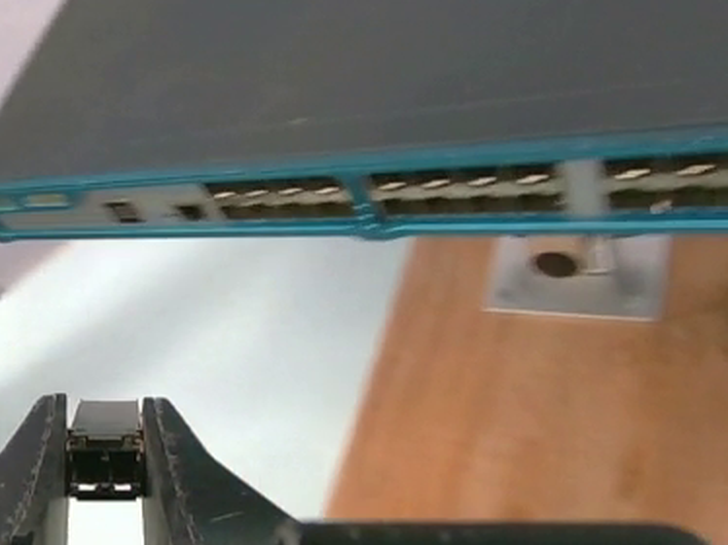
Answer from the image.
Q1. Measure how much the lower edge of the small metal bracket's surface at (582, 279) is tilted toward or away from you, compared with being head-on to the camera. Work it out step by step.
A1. Normal (right, down, forward): [-0.34, -0.51, -0.79]
Result: 30 degrees toward

